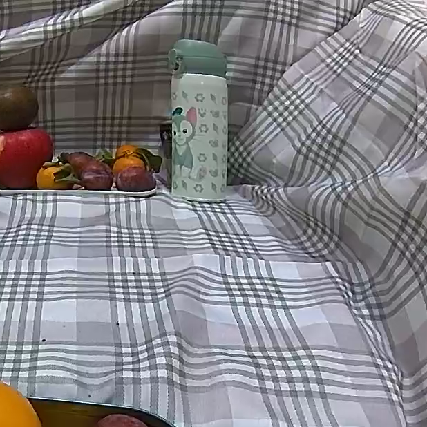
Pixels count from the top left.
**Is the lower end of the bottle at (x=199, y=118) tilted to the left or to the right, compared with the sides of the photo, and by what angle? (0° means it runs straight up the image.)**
to the right by 2°

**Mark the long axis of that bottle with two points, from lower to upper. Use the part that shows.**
(x=200, y=199) and (x=195, y=37)

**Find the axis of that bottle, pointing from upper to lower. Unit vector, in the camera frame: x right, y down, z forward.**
[-0.06, 0.99, 0.16]

